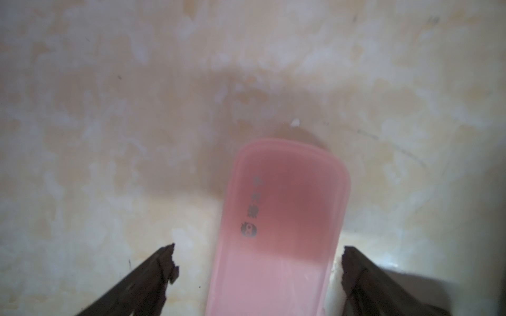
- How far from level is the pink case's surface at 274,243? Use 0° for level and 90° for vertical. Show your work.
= Normal (right, down, forward): [-0.16, 0.08, -0.98]
Up: [-0.16, 0.08, -0.98]
Result: 0°.
